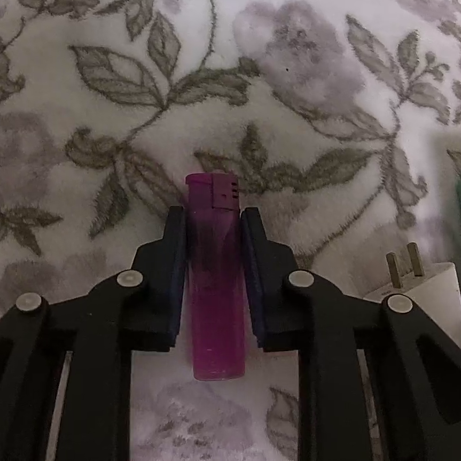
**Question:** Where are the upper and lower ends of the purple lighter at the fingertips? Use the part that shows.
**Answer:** (212,172) and (218,380)

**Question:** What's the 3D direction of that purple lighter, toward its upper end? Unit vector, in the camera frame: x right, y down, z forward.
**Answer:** (-0.04, -1.00, -0.04)

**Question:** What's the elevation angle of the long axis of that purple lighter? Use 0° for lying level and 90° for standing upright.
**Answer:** 7 deg

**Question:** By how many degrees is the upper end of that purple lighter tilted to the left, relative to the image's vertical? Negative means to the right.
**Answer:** 2

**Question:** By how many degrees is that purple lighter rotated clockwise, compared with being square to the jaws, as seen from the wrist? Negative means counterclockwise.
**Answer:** -2

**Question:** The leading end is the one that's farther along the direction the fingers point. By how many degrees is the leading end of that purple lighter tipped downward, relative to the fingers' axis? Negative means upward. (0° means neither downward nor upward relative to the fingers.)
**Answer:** -60

